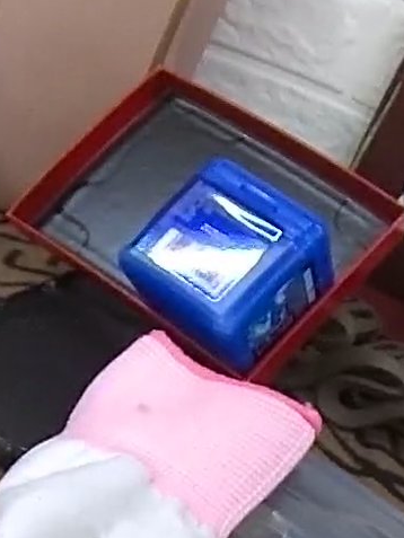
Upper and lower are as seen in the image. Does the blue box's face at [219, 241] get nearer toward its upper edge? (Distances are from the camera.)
No.
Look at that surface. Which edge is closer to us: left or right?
Right.
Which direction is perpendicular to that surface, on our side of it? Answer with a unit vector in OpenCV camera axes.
[-0.17, -0.42, -0.89]
